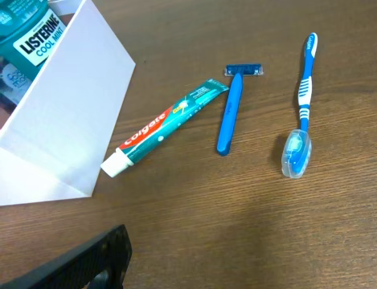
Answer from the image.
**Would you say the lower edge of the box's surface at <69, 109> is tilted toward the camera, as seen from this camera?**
yes

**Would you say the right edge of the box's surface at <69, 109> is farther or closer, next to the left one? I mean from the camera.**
farther

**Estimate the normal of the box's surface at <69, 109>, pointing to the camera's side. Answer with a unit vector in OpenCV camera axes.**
x=0.93, y=-0.10, z=-0.35

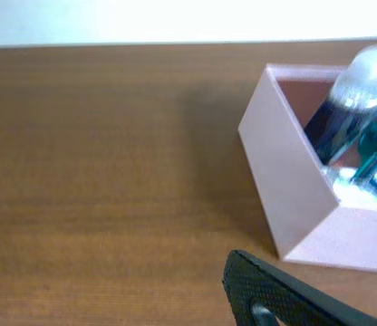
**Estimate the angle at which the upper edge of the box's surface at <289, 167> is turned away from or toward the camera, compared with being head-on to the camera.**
7 degrees away

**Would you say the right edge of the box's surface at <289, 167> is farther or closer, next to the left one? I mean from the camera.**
closer

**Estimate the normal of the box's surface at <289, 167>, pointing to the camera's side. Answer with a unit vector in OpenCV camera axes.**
x=-0.98, y=-0.06, z=-0.20

